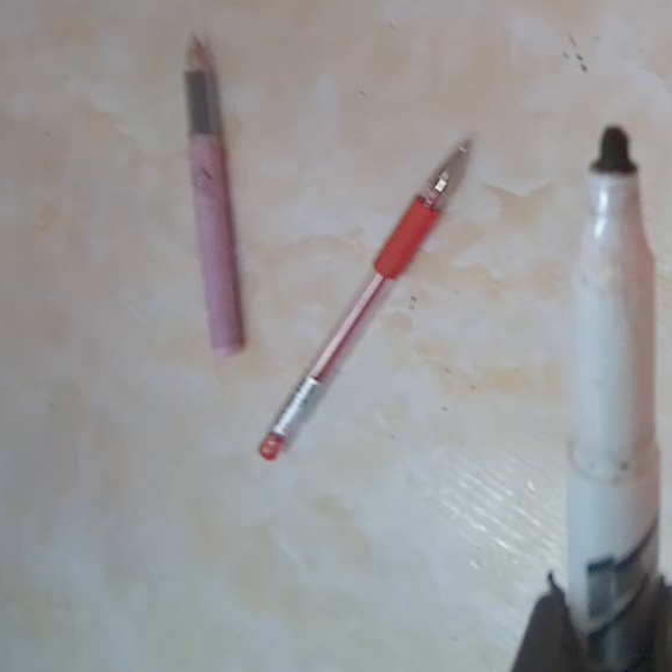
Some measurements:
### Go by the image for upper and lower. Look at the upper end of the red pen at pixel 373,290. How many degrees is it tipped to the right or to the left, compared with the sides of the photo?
33° right

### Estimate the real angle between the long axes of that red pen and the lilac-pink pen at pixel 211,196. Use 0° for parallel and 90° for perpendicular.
51°

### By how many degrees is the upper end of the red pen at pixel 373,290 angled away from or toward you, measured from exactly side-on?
28° toward

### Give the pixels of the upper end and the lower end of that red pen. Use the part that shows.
470,139 and 264,459

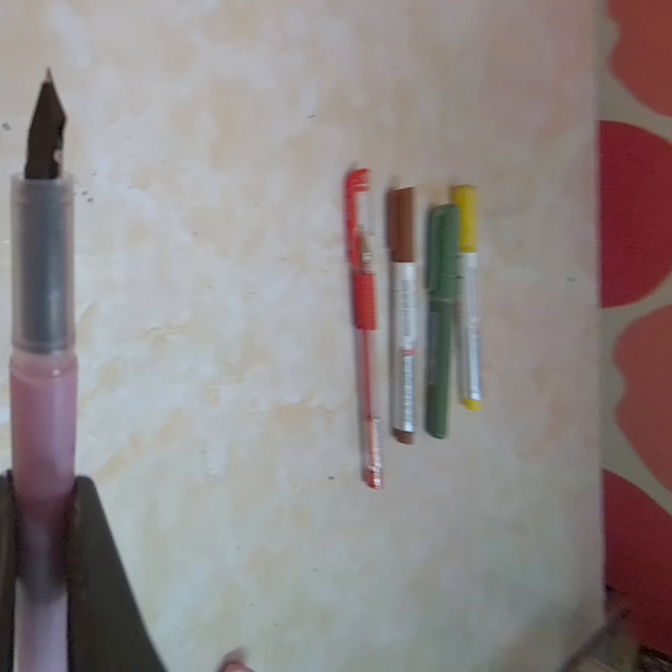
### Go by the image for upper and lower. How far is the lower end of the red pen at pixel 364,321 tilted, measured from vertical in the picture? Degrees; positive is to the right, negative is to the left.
3

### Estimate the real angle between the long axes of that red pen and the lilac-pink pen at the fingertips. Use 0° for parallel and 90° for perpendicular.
8°

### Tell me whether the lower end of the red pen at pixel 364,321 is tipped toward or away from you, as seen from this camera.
Away

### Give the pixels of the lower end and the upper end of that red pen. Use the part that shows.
374,488 and 354,169

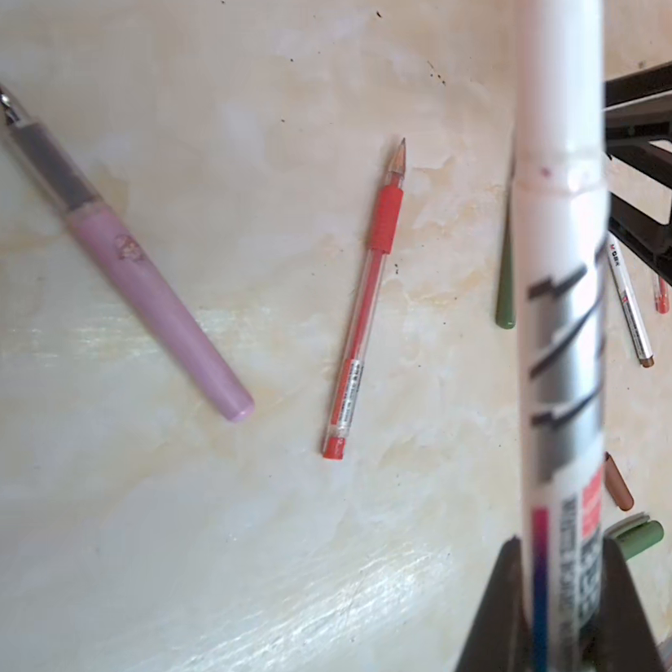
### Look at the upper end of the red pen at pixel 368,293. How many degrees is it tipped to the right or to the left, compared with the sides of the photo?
13° right

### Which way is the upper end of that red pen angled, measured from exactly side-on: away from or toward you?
Away

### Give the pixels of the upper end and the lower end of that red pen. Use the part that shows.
403,139 and 330,458

